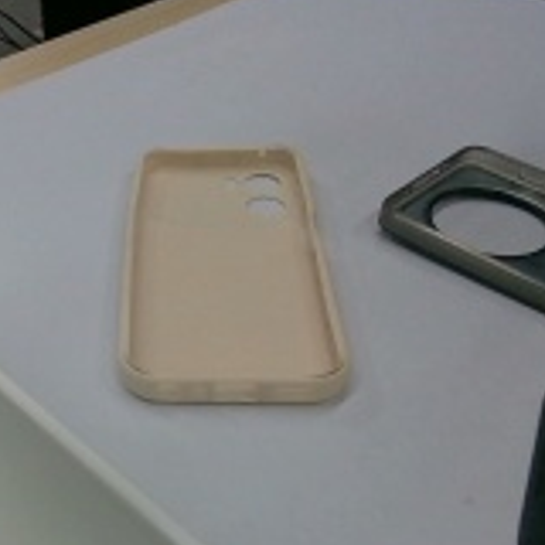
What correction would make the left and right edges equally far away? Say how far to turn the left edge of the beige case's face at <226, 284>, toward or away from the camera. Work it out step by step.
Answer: Normal (right, down, forward): (0.09, -0.81, -0.58)
Result: turn it away from the camera by 5°
